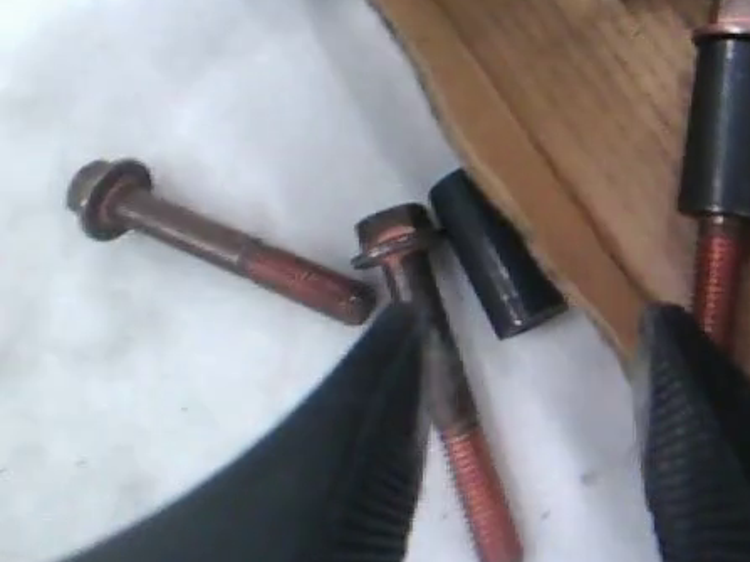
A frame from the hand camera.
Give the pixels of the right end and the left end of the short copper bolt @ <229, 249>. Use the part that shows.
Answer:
<371, 312> and <72, 179>
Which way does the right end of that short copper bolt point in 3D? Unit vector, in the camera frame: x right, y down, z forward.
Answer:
(0.87, 0.40, -0.30)
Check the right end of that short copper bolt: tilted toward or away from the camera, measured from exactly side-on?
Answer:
toward
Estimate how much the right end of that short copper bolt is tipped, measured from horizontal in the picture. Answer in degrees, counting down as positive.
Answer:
24
